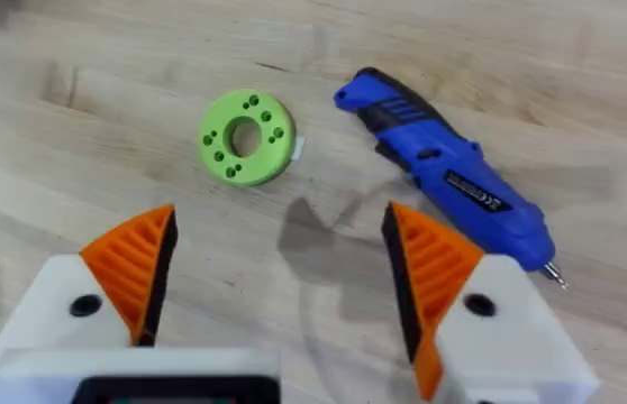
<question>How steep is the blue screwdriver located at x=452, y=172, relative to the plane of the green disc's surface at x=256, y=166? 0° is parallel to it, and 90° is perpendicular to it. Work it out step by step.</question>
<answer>Ends: right x=568, y=286; left x=353, y=75
Axis, left to right (right, down, forward): x=0.67, y=0.74, z=-0.11
Other normal: x=-0.17, y=0.00, z=-0.98
Result: 0°.</answer>
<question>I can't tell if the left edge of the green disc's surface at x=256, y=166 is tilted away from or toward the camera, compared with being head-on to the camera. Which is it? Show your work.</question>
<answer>Normal (right, down, forward): x=-0.17, y=0.00, z=-0.98
Result: Away.</answer>
